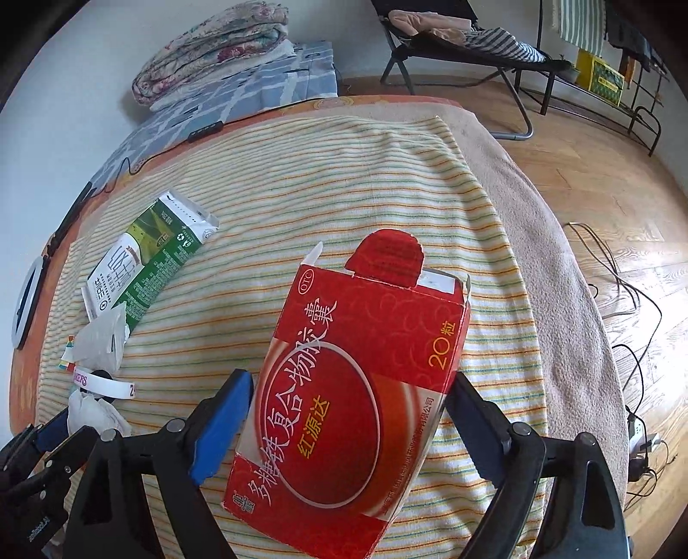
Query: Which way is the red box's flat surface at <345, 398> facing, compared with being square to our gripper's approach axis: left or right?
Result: left
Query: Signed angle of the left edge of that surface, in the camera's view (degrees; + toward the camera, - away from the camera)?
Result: -13
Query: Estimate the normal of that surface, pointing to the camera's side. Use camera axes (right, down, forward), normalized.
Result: [-0.23, -0.35, -0.91]
